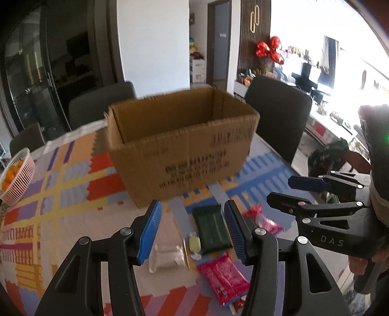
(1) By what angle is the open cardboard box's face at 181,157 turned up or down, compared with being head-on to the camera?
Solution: down by 45 degrees
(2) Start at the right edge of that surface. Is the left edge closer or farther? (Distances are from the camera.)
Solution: closer
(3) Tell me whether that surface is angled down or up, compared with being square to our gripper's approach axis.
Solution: down
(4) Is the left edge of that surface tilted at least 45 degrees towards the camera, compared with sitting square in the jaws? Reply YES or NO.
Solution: NO
